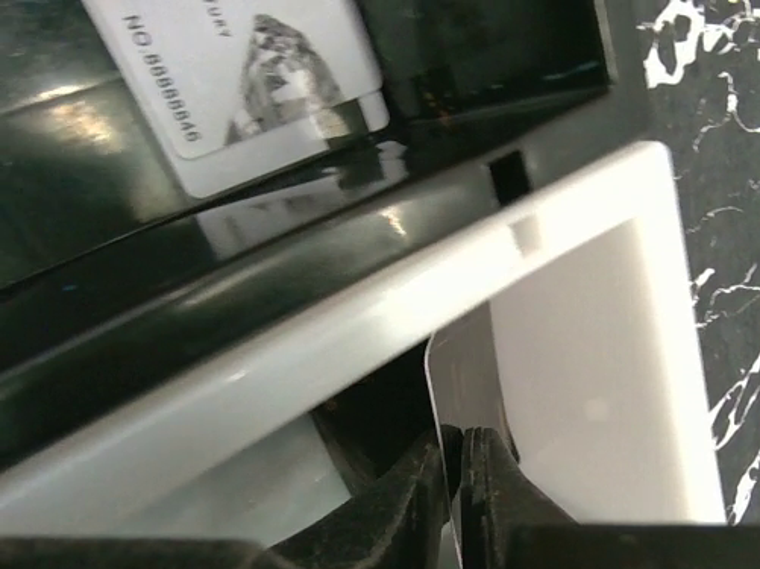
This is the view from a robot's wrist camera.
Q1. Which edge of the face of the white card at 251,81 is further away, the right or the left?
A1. Right.

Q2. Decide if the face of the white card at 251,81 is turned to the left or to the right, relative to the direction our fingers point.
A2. Right.

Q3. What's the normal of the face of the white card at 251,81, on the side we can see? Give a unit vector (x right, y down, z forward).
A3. x=0.41, y=0.16, z=-0.90

